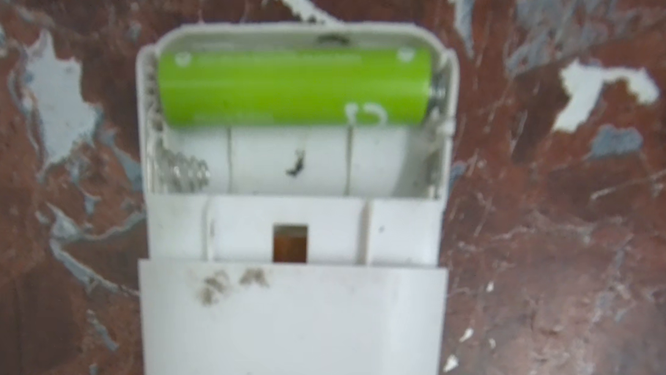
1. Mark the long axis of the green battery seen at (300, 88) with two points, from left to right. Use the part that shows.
(158, 86) and (442, 91)
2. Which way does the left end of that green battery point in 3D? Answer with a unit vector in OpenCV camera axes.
(-1.00, -0.05, 0.01)
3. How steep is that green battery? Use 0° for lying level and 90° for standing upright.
0 degrees
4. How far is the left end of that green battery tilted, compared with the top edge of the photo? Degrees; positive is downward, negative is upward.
-1
